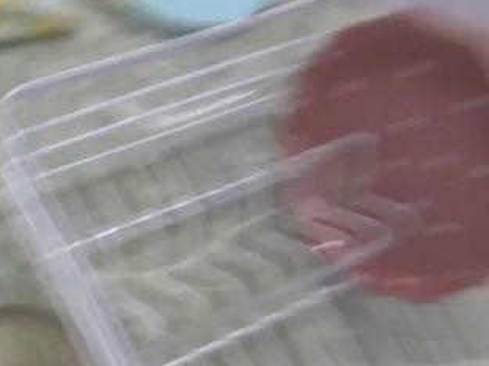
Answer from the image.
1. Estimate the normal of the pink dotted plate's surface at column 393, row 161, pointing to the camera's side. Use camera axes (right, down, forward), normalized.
x=-0.69, y=0.25, z=-0.68
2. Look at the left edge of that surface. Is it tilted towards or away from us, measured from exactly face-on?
away
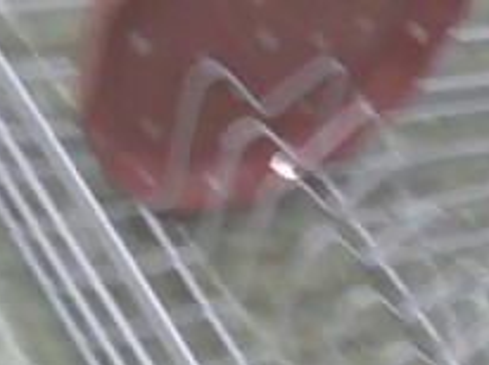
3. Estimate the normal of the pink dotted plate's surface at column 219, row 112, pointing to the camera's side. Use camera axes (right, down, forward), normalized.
x=0.53, y=0.65, z=-0.54
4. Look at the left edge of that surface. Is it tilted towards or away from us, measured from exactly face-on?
towards
